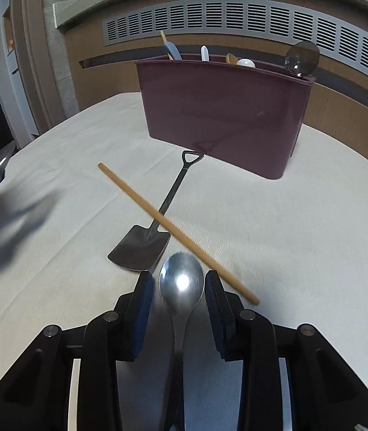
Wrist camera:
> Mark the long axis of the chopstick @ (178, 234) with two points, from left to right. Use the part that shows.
(98, 164) and (259, 303)
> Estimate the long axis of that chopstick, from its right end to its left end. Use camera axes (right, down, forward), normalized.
(-0.68, -0.53, 0.51)
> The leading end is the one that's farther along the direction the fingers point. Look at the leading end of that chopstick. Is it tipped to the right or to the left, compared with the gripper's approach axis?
left
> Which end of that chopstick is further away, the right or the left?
left
